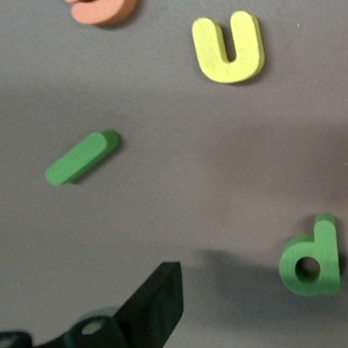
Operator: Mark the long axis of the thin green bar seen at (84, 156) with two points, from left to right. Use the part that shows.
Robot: (49, 183) and (116, 132)
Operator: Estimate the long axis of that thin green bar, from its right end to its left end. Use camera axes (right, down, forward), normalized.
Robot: x=-0.71, y=0.54, z=0.45
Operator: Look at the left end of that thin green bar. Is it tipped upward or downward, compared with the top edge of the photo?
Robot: downward
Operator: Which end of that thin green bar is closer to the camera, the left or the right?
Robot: the right end
